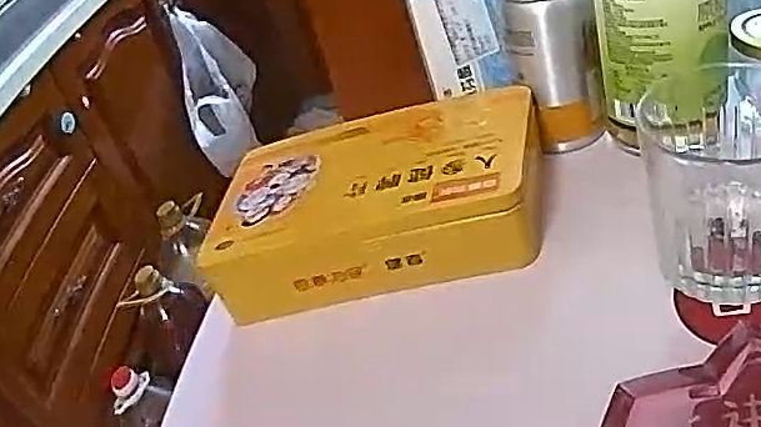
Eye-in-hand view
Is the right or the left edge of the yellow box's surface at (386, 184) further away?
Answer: left
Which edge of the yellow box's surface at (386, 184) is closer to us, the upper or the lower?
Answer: lower
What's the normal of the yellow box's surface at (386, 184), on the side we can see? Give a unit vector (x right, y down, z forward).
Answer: [-0.34, -0.74, -0.58]
